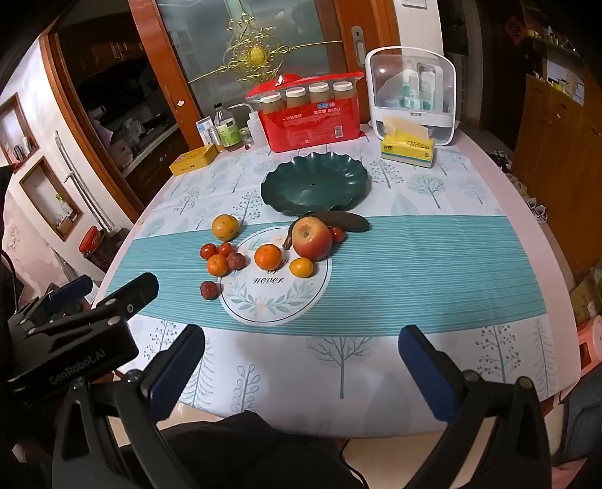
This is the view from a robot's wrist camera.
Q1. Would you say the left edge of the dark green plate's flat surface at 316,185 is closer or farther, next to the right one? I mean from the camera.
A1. farther

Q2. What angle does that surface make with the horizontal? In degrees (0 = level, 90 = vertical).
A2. 1°

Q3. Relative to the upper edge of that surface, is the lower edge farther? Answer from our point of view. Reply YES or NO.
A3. NO

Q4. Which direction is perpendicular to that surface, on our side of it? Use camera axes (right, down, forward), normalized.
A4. x=-0.22, y=-0.63, z=-0.75

